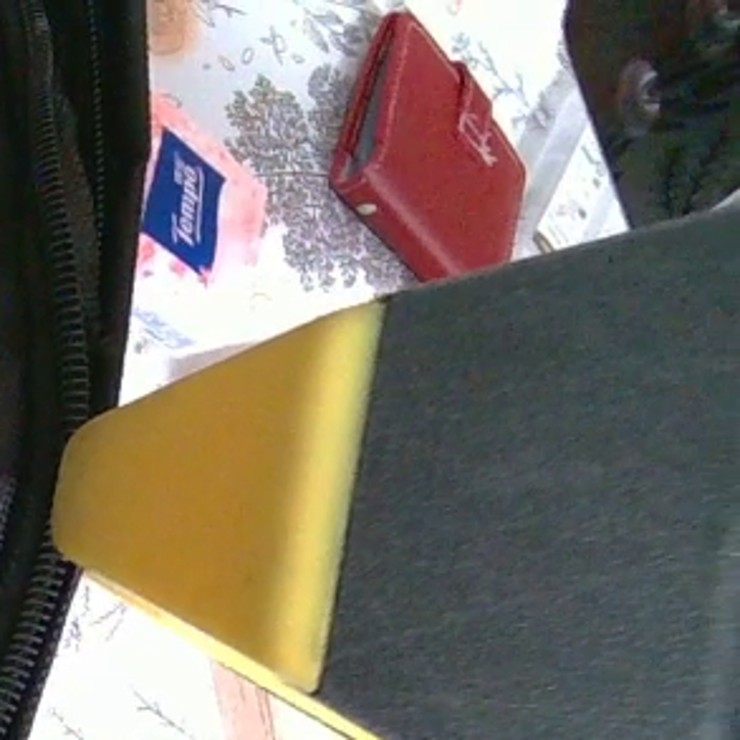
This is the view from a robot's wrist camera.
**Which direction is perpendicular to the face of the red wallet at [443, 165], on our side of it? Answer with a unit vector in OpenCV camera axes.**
x=0.84, y=-0.12, z=-0.53

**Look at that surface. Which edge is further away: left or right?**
the right edge

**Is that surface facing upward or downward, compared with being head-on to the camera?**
upward

